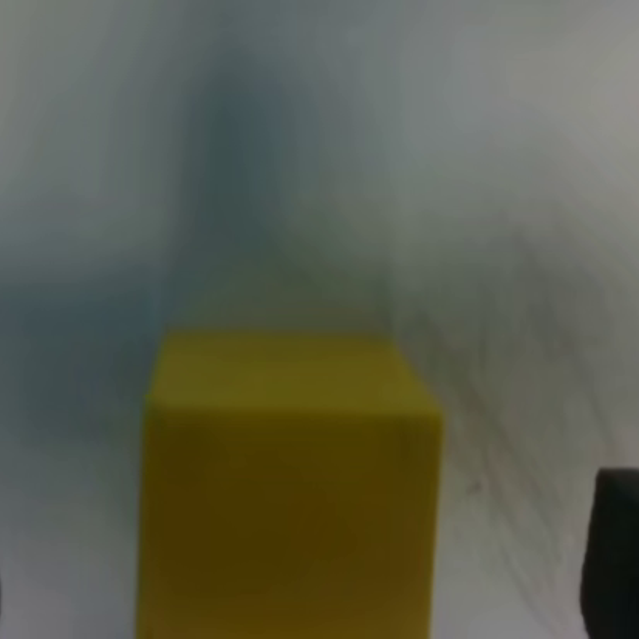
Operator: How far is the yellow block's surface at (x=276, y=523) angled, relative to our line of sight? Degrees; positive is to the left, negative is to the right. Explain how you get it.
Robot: Normal (right, down, forward): (0.10, 0.17, -0.98)
Result: -3
